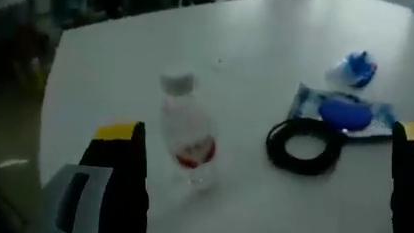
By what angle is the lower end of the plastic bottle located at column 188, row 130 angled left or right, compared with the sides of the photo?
right by 15°
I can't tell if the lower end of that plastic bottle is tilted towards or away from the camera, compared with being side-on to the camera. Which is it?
away
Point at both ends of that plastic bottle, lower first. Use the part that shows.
column 205, row 186 and column 175, row 73
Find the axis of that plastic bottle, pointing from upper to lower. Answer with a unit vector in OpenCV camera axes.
[0.13, 0.81, 0.57]
